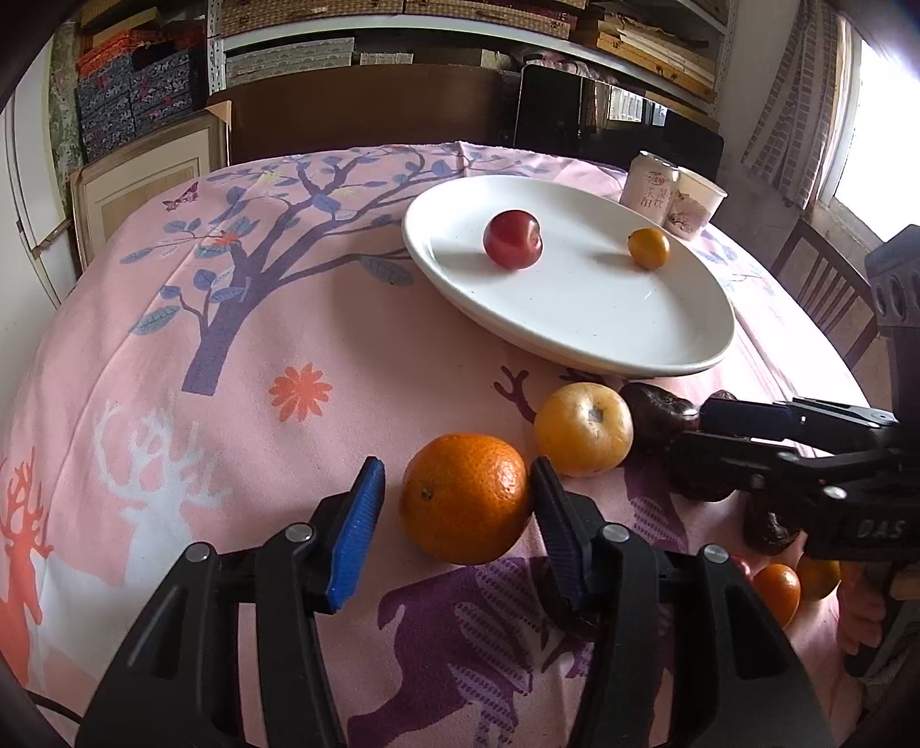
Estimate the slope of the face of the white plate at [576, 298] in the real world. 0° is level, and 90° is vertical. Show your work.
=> Normal (right, down, forward): x=0.12, y=-0.64, z=-0.76
Up: x=0.11, y=-0.63, z=-0.77
Result: 1 degree
